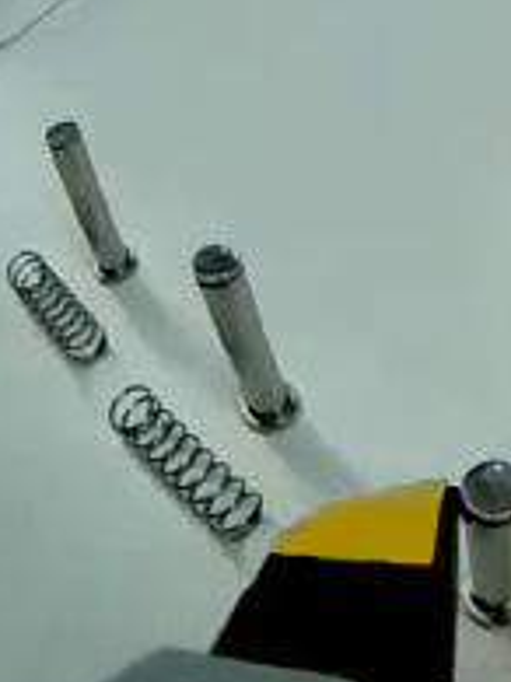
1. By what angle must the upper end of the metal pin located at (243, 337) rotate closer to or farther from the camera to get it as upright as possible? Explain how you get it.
Ends: upper (211, 245); lower (279, 427)
Axis, lower to upper (right, down, forward): [-0.22, -0.63, -0.75]
Up: [-0.22, -0.64, -0.74]
Result: turn it 1° farther from the camera
